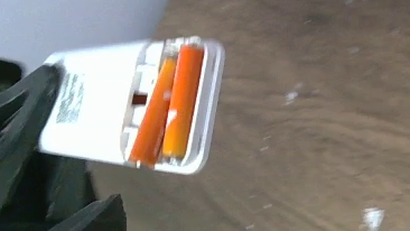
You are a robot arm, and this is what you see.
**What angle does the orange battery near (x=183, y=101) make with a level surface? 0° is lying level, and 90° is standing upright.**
8 degrees

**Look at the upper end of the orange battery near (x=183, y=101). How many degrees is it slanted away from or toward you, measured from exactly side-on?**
away by 4 degrees

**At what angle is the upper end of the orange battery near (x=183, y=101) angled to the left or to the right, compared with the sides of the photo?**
right by 10 degrees

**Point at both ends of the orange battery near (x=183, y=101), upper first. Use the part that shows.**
(x=192, y=45) and (x=173, y=158)

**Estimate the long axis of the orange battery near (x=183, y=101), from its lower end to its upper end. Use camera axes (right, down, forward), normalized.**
(0.15, -0.99, 0.04)

